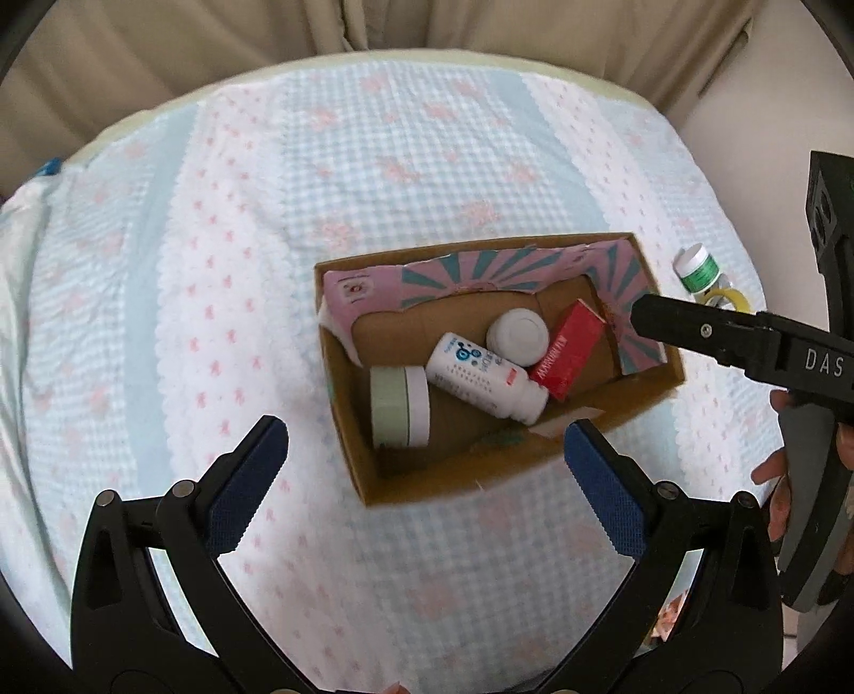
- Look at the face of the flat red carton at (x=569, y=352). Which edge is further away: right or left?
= Right.
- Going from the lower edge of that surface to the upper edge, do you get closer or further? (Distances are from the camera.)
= Further.
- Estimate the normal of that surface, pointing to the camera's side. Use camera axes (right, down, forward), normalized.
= x=0.12, y=-0.18, z=-0.98
